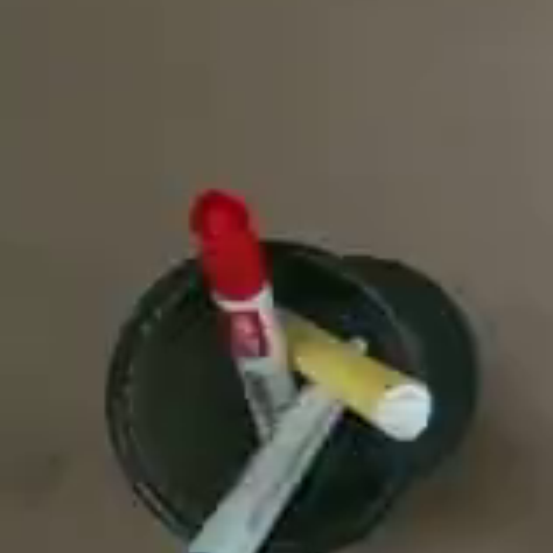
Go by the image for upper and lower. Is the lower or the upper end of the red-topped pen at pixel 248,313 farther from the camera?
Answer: lower
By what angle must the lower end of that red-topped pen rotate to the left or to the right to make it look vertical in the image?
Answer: turn it 16° left
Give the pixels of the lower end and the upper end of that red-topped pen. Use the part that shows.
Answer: 282,434 and 214,190
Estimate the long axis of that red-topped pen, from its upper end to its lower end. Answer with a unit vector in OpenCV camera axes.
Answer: x=0.16, y=0.68, z=0.71
